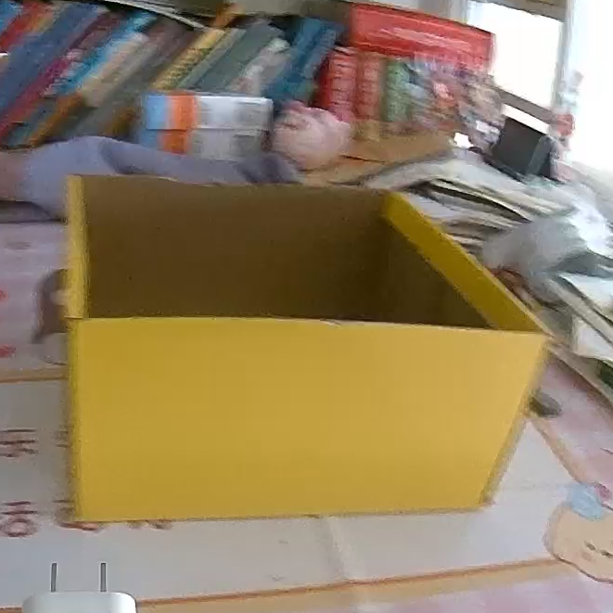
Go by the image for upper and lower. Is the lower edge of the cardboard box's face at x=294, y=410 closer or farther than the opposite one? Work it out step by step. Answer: Normal (right, down, forward): [0.30, 0.48, -0.83]
Result: farther
